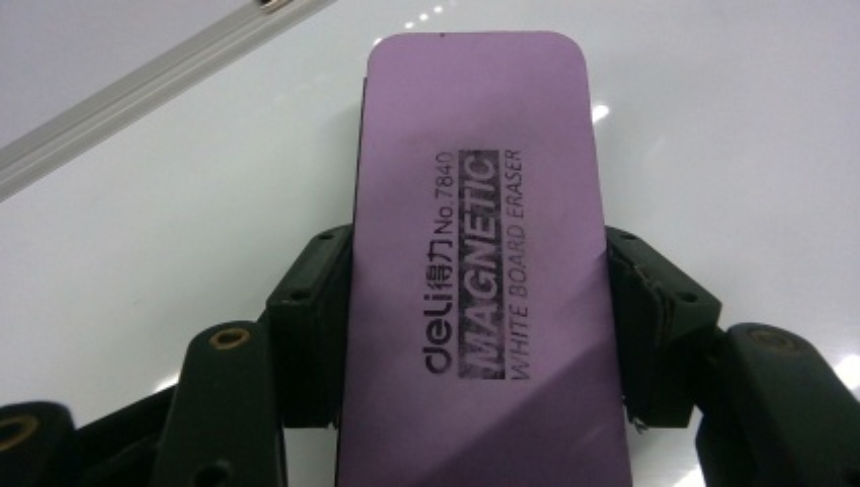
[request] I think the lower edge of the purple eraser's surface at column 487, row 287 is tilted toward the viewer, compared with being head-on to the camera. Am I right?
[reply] yes
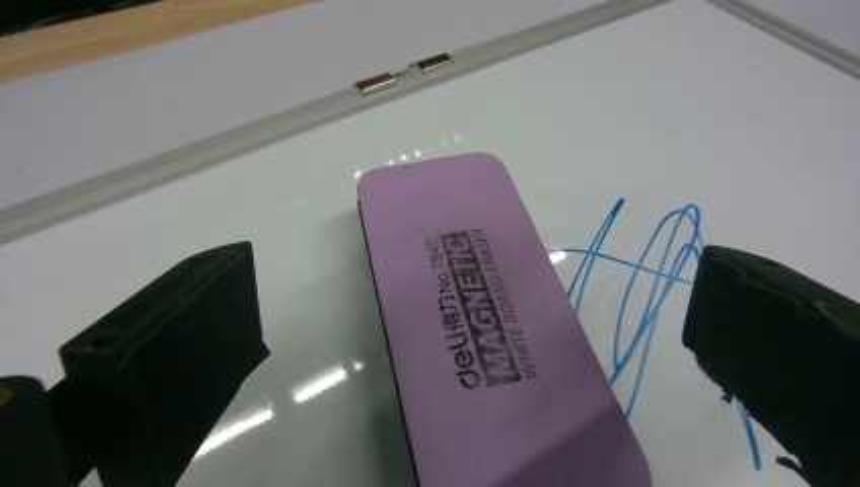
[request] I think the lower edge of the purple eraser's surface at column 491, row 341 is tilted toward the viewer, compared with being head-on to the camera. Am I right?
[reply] yes
